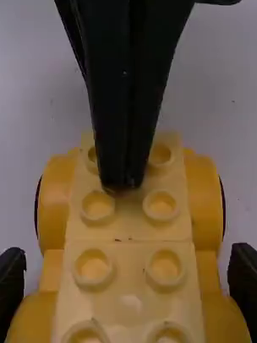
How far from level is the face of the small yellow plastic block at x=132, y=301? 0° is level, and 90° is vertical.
1 degree.
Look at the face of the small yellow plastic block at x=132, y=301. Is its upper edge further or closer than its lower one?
Further.
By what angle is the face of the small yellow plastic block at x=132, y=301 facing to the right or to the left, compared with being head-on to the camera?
1 degree to the right.
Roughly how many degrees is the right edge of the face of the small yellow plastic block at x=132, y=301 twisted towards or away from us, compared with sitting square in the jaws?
1 degree away from us.
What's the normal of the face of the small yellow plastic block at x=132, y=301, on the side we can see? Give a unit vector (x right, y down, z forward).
(0.00, -0.60, -0.80)
